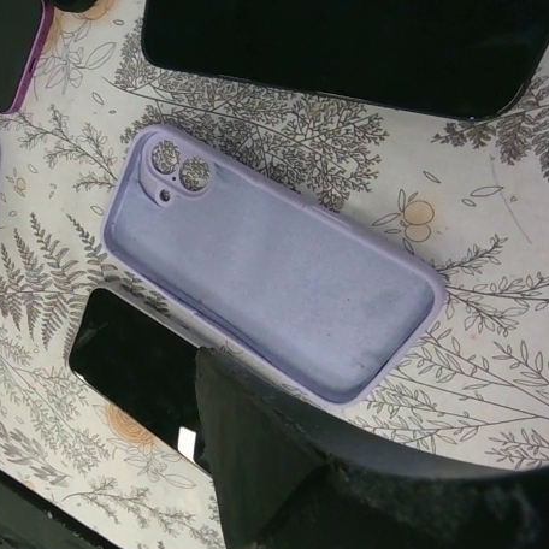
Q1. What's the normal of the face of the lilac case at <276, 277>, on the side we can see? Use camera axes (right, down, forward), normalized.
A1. x=-0.31, y=0.27, z=-0.91

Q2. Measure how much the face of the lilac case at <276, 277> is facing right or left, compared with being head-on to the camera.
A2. 19° left

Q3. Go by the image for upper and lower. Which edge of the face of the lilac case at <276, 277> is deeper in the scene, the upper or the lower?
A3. the lower edge

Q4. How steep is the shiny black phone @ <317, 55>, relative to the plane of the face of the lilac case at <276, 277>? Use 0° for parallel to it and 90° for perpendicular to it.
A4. 0°

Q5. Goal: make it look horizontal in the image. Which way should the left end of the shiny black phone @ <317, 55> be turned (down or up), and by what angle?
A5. turn it 5° down

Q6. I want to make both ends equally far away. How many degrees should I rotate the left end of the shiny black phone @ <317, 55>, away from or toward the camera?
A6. turn it 16° toward the camera

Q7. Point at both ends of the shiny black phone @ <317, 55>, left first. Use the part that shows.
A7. <141, 38> and <535, 74>

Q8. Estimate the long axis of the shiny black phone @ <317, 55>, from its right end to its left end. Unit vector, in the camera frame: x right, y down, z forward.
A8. x=-0.93, y=-0.31, z=0.22

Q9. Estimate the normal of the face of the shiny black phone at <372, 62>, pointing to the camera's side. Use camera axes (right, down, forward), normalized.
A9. x=-0.30, y=0.25, z=-0.92

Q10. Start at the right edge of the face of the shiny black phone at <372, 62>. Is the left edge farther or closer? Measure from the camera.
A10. farther

